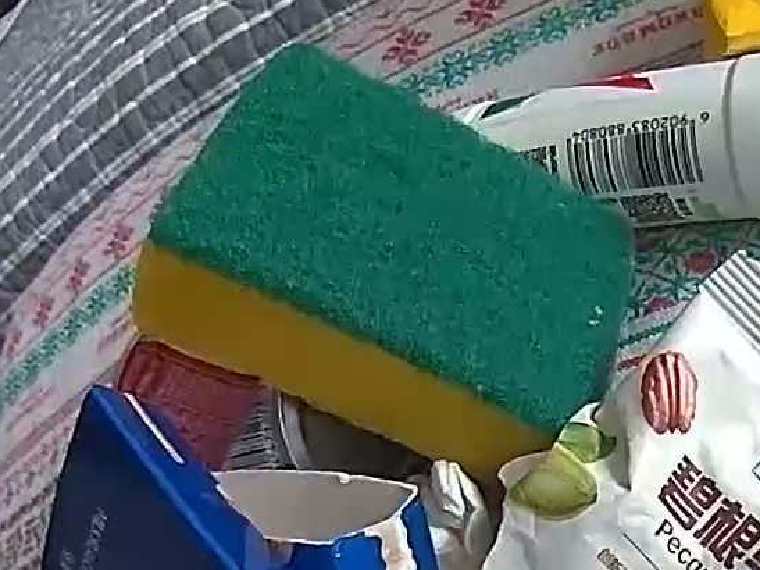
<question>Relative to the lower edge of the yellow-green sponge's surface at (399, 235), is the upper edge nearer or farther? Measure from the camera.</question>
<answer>farther</answer>
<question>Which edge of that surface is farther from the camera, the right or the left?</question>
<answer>right</answer>
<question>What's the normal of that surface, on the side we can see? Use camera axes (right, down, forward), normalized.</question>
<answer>x=0.37, y=-0.52, z=-0.77</answer>
